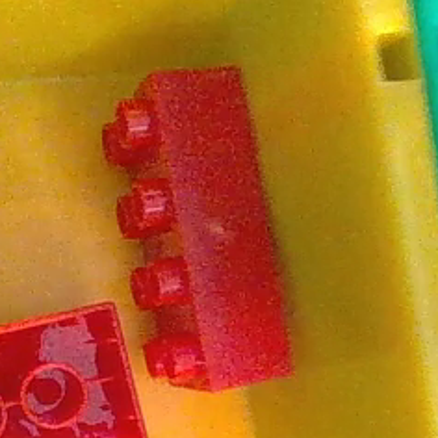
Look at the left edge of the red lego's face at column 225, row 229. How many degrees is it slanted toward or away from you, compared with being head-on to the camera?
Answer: 17 degrees toward me
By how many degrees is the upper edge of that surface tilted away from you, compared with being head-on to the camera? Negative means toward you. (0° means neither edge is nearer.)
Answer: 7
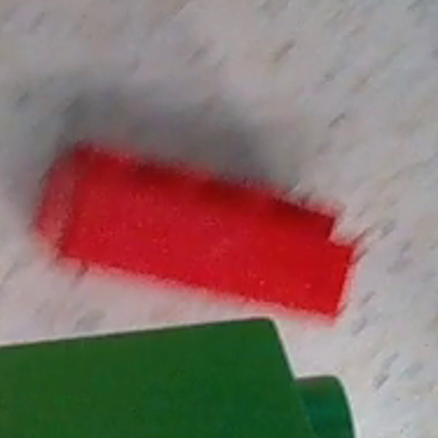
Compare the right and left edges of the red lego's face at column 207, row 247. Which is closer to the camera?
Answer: the left edge
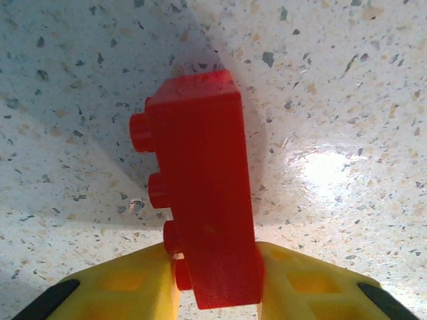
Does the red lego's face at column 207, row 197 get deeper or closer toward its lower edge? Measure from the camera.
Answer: deeper
